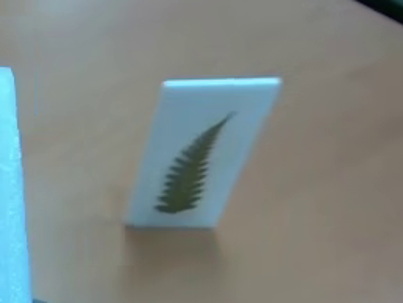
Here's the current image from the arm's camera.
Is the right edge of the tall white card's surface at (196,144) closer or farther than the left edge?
farther
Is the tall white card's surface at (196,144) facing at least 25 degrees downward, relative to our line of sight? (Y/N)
Y
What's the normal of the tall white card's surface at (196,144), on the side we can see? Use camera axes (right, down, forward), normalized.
(0.32, 0.61, -0.73)
